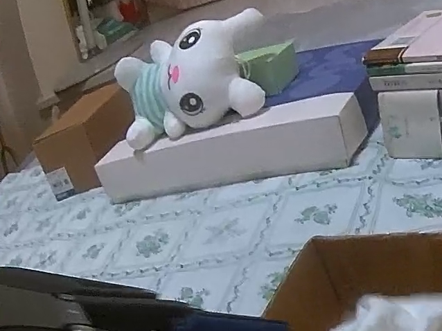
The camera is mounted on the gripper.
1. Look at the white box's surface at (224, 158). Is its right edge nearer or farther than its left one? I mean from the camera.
nearer
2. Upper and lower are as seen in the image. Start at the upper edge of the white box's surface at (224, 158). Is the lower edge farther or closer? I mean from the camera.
farther
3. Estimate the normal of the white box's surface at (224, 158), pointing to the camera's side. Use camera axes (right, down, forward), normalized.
x=-0.49, y=0.37, z=-0.79
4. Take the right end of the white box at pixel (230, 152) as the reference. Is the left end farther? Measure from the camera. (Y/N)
Y
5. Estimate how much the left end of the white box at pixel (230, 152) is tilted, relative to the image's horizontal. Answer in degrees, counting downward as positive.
13
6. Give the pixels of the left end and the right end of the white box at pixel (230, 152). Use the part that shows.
(98, 187) and (366, 127)
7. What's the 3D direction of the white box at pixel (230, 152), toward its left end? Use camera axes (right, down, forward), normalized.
x=-0.82, y=0.14, z=0.55
